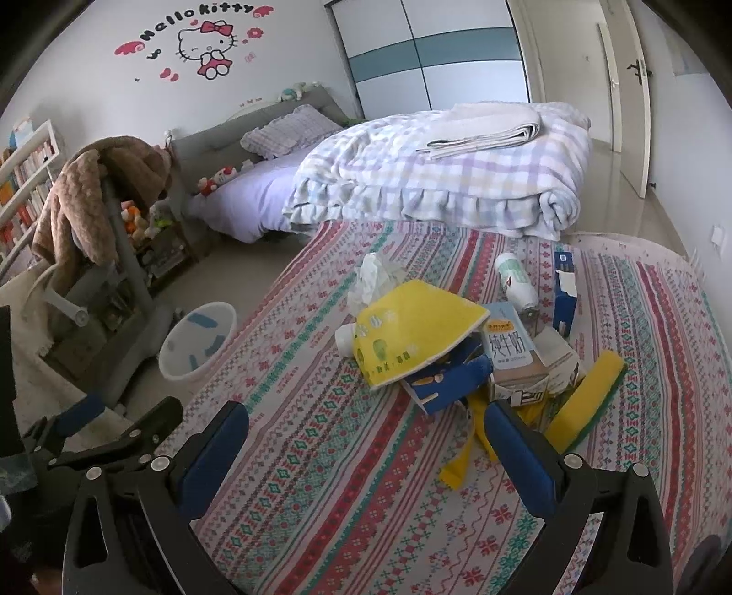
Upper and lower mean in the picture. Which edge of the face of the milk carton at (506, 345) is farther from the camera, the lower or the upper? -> The upper edge
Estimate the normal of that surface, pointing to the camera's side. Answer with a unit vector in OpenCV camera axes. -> [-0.24, -0.85, -0.47]
